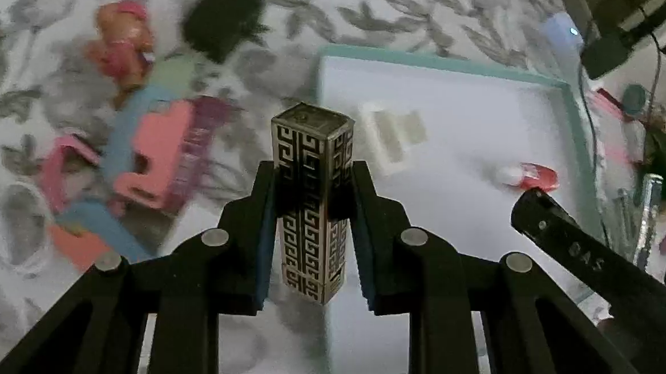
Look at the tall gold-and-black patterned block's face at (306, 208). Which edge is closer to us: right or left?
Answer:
right
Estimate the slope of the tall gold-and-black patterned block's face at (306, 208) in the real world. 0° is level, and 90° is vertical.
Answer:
61°
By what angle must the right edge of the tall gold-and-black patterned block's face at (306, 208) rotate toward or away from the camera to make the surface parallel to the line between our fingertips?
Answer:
turn it 29° away from the camera
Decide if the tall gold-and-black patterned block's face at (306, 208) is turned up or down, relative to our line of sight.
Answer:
down
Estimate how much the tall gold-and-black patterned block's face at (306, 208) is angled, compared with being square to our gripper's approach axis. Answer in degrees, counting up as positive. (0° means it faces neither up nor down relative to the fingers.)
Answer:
-2
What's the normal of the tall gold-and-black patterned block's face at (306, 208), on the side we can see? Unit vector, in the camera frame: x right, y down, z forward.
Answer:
x=-0.42, y=0.49, z=-0.76
